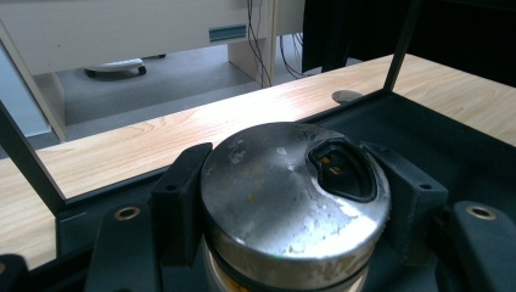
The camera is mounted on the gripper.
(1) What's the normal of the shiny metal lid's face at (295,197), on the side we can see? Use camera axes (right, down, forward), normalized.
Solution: x=-0.01, y=-0.77, z=-0.64
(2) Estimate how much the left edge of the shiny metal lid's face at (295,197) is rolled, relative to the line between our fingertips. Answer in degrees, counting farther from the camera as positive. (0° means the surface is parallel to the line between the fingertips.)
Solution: 1
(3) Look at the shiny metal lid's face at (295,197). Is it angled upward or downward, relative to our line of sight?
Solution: Up
